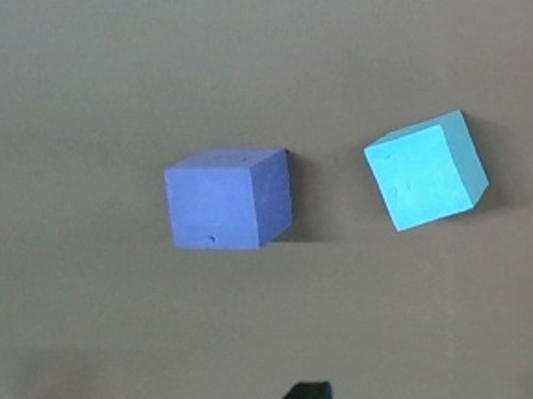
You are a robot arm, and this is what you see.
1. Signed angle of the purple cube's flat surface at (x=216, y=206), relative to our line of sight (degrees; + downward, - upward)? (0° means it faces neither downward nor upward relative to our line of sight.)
19
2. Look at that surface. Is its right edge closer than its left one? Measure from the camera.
Yep.
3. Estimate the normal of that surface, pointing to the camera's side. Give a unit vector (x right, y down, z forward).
(-0.43, 0.27, -0.86)
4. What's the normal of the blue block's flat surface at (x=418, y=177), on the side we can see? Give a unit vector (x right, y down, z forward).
(-0.45, 0.29, -0.85)
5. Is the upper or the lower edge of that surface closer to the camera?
The upper edge.
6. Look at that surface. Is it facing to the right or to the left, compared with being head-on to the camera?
To the left.
